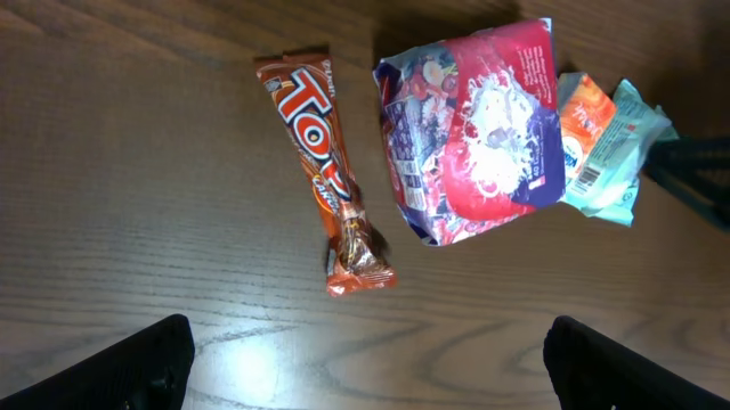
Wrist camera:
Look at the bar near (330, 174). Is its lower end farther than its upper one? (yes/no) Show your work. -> Ends: lower (368, 292); upper (288, 48)
Axis, upper to lower (right, down, forward): (0.29, 0.92, 0.25)
Result: Yes.
